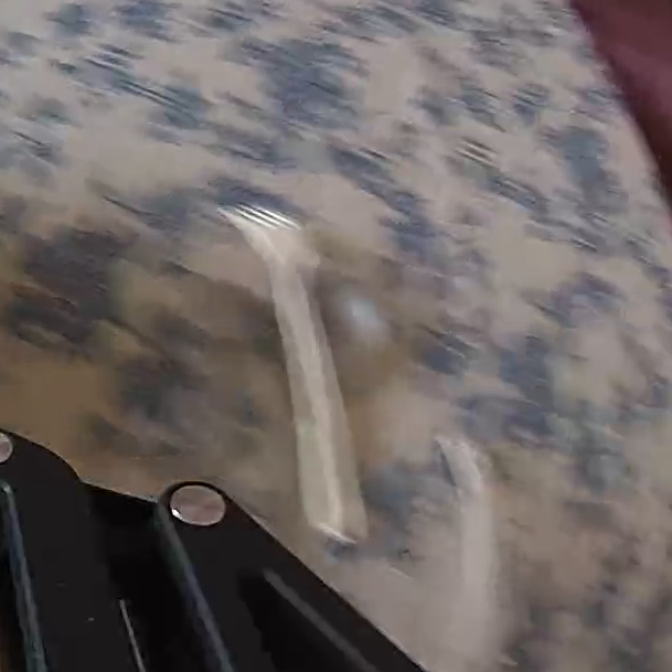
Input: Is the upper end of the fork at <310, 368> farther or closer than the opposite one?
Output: farther
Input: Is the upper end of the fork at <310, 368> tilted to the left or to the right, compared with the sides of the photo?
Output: left
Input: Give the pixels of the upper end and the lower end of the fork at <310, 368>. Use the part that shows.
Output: <266, 189> and <334, 548>
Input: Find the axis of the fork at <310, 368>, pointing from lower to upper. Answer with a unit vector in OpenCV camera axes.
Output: [-0.26, -0.87, 0.41]
